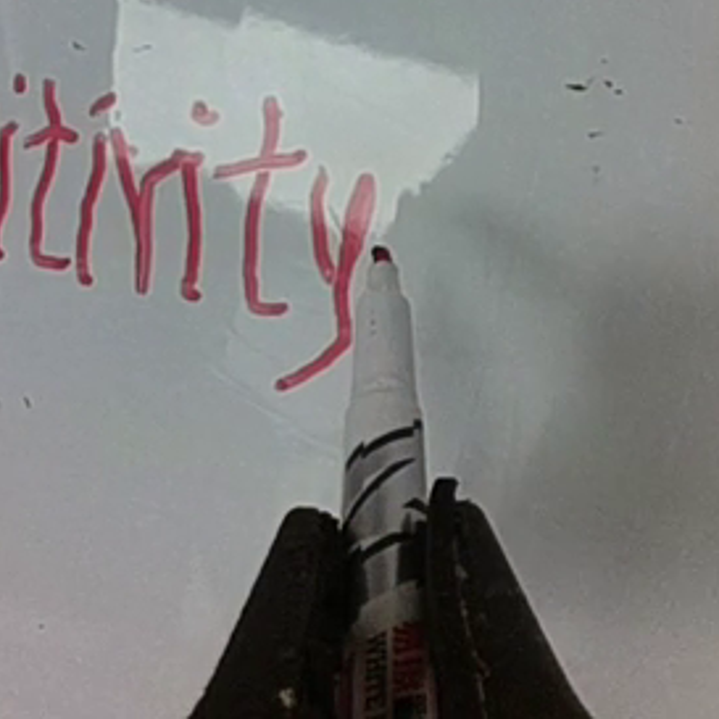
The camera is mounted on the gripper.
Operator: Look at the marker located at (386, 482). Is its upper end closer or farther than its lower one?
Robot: Farther.
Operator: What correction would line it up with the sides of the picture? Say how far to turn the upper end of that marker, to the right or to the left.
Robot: 0 degrees.
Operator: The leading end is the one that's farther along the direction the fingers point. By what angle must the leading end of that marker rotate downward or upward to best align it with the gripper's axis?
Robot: Turn it up by 8 degrees.
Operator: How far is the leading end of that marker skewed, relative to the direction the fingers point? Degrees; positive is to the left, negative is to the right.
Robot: -1
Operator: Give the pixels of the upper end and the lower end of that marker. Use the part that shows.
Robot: (387, 246) and (384, 718)
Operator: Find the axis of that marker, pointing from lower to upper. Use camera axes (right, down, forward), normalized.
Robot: [0.03, -0.58, 0.82]
